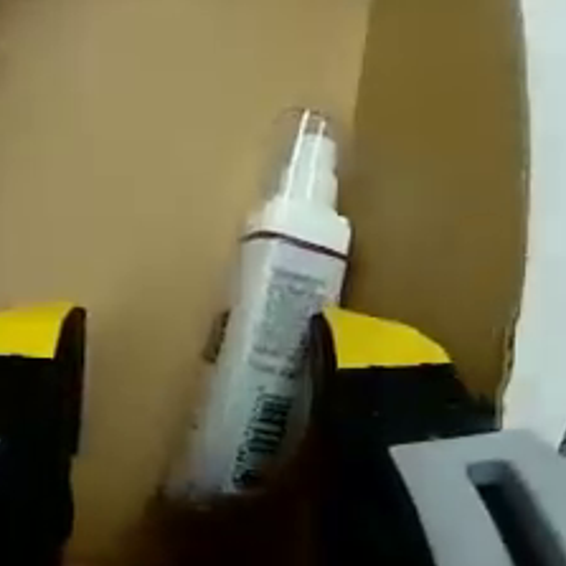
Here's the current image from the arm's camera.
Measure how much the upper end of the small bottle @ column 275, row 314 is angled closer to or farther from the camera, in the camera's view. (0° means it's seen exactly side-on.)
Farther by 9°.
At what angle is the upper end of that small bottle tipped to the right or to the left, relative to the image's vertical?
Right by 15°.
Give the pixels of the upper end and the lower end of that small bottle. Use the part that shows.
column 322, row 113 and column 215, row 507
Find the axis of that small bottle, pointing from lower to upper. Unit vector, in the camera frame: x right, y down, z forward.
[0.23, -0.95, 0.19]
